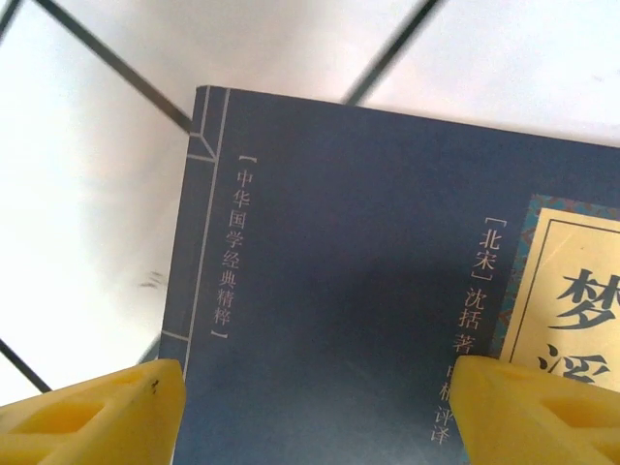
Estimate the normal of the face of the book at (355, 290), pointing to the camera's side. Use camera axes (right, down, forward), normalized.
x=-0.19, y=0.07, z=-0.98
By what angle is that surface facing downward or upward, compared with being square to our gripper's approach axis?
22° upward
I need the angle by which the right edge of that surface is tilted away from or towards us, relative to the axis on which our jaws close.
10° towards us
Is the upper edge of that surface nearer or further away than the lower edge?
nearer
